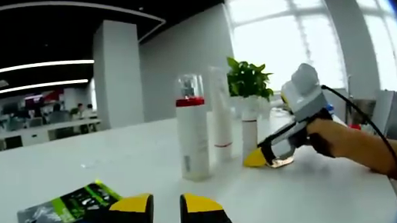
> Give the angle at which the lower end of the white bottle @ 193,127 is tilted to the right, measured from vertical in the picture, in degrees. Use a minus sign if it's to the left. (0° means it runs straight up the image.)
3
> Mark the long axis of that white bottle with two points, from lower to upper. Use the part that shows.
195,180 and 188,74
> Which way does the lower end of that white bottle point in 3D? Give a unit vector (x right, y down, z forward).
x=0.07, y=1.00, z=0.01
